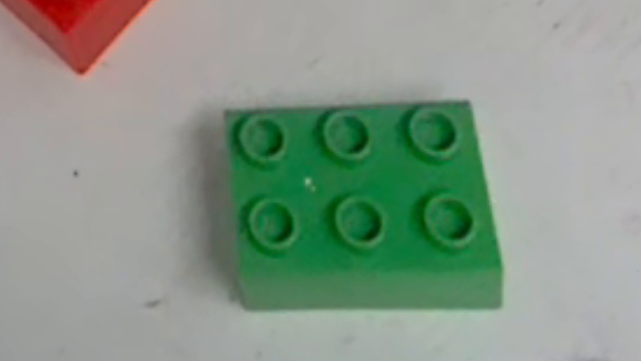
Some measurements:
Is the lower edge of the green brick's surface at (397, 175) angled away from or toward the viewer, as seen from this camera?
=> Toward
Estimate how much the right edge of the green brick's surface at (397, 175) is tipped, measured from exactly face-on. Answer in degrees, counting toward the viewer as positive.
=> 2
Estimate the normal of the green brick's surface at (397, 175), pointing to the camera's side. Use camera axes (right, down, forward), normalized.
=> (-0.07, -0.36, -0.93)
